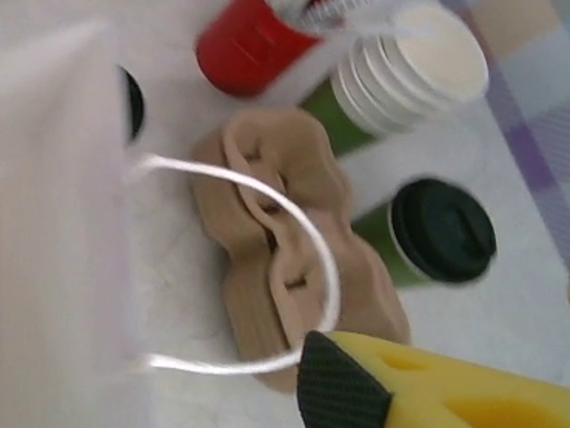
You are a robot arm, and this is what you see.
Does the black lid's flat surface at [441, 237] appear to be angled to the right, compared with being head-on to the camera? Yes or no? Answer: Yes
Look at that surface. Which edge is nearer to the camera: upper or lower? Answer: Lower
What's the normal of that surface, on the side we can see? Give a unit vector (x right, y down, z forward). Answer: x=0.58, y=-0.35, z=-0.74
